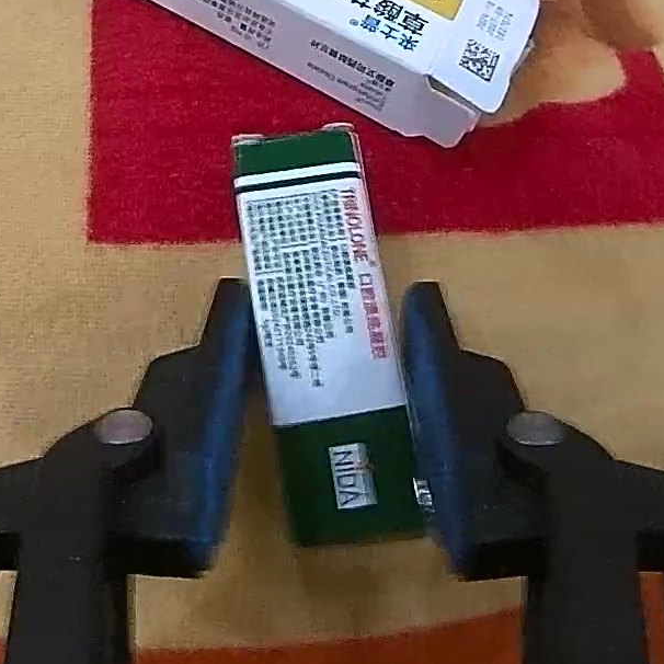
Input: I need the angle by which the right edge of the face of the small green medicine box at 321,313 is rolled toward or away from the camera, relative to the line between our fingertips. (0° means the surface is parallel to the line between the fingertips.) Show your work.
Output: Normal (right, down, forward): (0.02, -0.16, -0.99)
Line between the fingertips: (1.00, 0.00, 0.02)
Result: 0°
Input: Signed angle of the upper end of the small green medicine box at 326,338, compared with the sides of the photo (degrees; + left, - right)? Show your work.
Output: Ends: upper 282,127; lower 371,546
Result: 12
